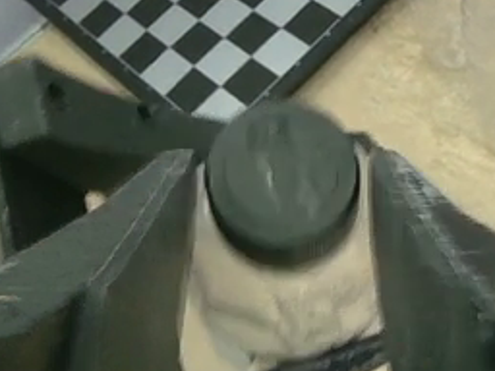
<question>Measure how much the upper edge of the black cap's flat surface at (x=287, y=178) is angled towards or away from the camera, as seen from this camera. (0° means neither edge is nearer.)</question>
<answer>away from the camera by 16 degrees</answer>
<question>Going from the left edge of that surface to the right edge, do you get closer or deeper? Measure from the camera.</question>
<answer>closer</answer>
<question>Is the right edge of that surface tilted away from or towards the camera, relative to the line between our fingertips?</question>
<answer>towards the camera</answer>
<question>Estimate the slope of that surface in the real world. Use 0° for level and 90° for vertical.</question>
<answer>14 degrees</answer>
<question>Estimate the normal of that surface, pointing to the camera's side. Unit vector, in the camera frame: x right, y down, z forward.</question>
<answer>(-0.20, -0.26, -0.95)</answer>
